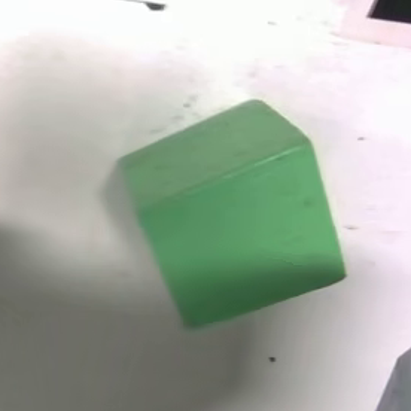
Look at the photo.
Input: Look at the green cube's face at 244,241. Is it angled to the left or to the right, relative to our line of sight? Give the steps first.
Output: Normal (right, down, forward): [0.20, 0.37, -0.91]
Result: to the right
